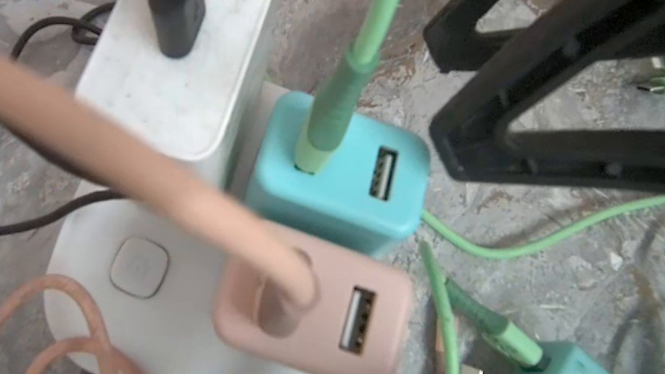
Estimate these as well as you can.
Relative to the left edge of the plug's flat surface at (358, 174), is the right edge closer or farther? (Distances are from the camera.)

Farther

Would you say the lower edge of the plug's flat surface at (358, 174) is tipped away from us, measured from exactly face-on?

No

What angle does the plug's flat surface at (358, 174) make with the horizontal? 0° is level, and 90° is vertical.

0°

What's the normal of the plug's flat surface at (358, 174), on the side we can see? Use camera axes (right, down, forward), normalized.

x=0.25, y=-0.25, z=-0.94

